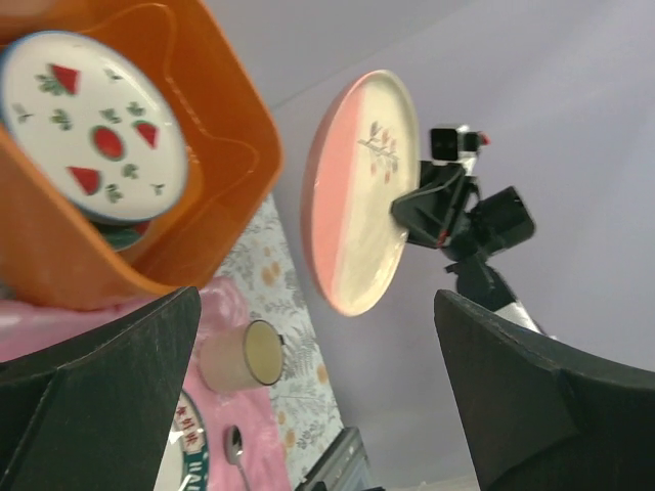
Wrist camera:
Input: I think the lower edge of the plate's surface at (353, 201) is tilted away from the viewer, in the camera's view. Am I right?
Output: Yes
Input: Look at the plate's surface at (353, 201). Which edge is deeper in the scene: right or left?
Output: Right
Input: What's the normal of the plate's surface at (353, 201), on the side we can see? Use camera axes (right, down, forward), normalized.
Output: [0.86, 0.18, -0.49]
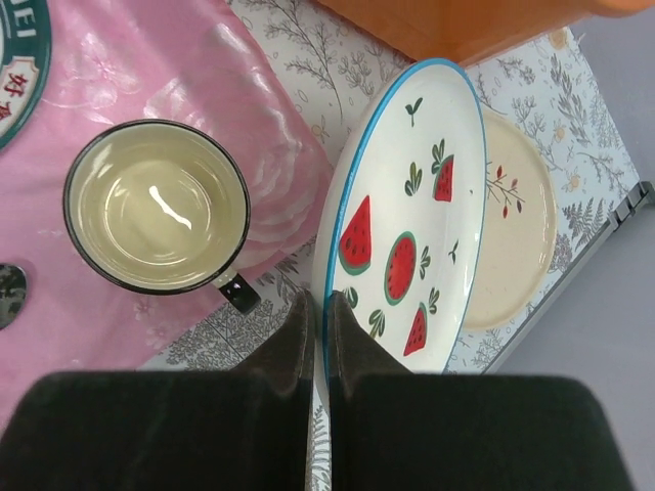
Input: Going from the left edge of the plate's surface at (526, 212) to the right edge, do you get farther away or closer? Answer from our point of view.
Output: Farther away
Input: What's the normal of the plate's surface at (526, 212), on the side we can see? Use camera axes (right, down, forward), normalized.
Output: [0.36, 0.04, -0.93]
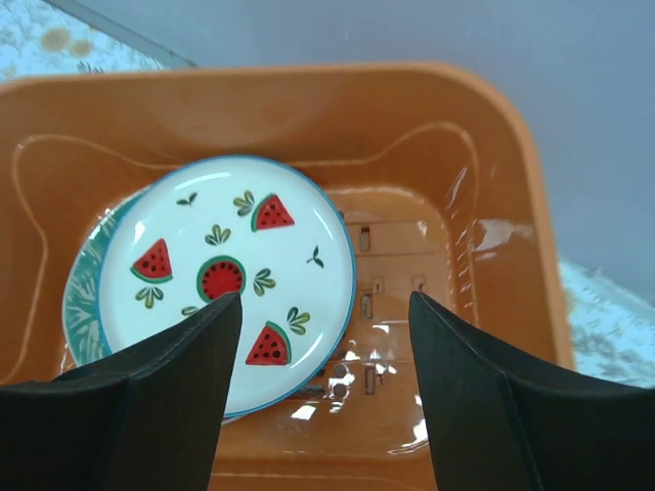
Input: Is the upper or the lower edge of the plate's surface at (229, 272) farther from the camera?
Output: Upper
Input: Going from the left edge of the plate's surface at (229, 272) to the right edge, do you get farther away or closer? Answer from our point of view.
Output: Closer
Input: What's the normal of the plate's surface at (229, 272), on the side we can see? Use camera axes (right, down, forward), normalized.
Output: [-0.10, -0.28, -0.95]
